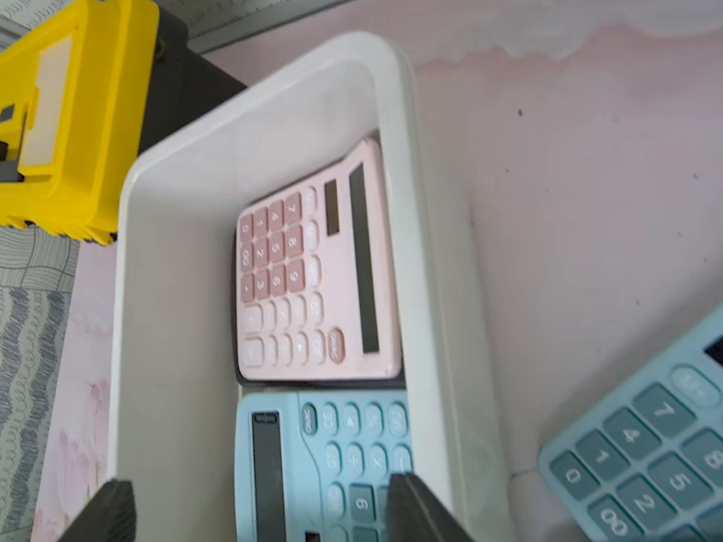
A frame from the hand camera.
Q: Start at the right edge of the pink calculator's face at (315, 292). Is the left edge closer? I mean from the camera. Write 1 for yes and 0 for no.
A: 0
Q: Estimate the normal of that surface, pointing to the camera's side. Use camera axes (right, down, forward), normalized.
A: [-0.64, -0.12, -0.75]
